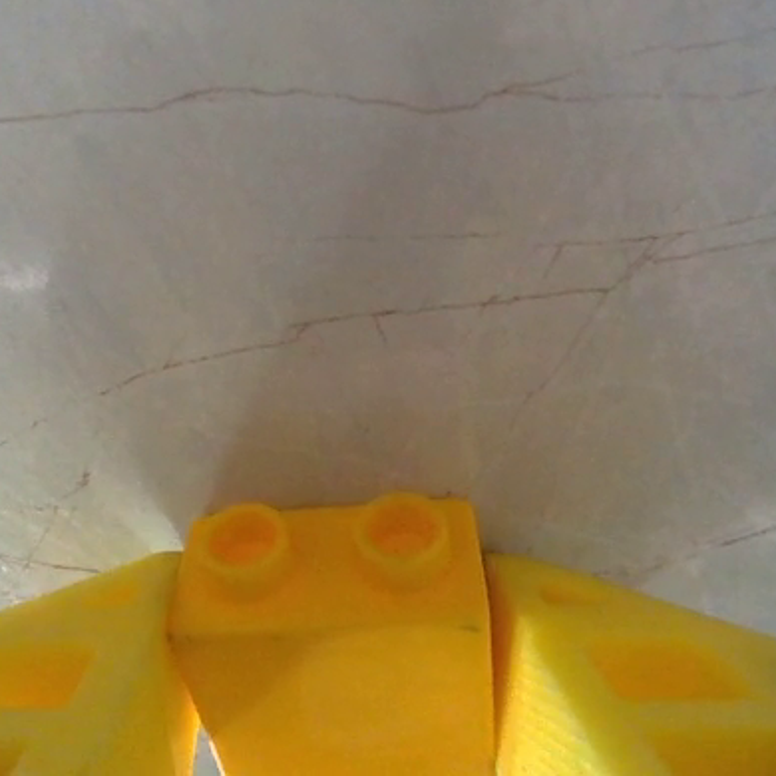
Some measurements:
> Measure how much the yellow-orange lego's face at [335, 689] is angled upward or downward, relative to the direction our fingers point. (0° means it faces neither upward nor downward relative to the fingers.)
down by 4 deg
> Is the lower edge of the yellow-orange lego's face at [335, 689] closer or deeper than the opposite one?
deeper
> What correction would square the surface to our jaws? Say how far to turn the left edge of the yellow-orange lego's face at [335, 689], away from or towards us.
turn it towards us by 2 deg
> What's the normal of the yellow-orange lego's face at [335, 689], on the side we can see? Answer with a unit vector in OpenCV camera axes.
(0.03, 0.60, -0.80)
